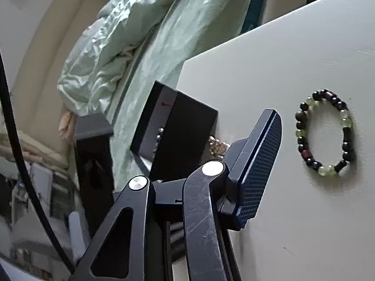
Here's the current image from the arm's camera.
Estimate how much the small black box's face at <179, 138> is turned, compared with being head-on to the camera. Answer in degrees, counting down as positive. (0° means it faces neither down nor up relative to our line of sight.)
17

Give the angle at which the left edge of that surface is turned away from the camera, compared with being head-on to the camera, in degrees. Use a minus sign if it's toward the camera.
-22

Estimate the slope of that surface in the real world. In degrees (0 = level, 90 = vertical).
88°

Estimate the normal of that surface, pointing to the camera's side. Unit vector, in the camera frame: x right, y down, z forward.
[0.39, 0.27, -0.88]

